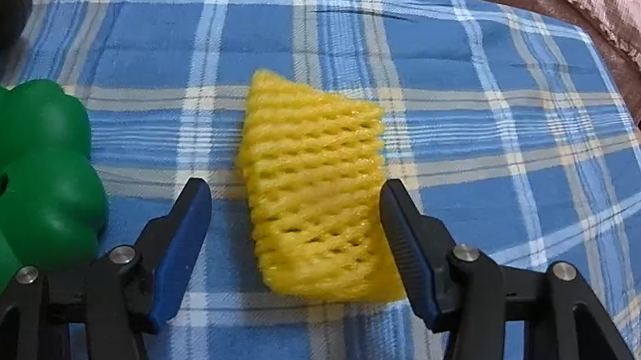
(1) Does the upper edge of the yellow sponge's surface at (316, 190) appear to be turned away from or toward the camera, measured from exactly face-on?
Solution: Away from the camera
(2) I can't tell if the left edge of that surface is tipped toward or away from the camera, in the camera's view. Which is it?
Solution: Toward the camera
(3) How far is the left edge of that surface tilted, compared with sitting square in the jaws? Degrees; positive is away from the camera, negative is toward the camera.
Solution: -15
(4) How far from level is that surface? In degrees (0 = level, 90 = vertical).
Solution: 7°
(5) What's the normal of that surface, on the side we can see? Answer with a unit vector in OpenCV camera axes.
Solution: (0.32, -0.34, -0.89)
